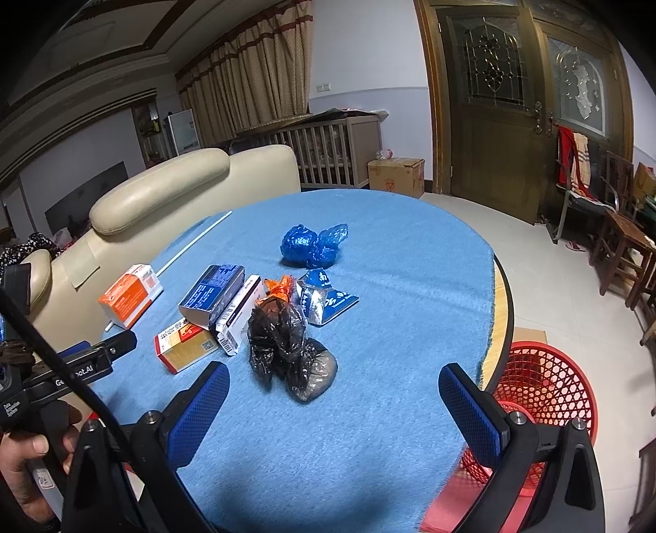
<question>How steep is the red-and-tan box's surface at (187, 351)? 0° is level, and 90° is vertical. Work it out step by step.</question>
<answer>Normal (right, down, forward): [0.61, 0.40, -0.69]
Up: [-0.14, -0.82, -0.55]
Result: 88°.</answer>
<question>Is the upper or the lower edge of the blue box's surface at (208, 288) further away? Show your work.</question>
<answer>Normal (right, down, forward): [-0.04, -0.79, -0.62]
Result: The upper edge.</answer>
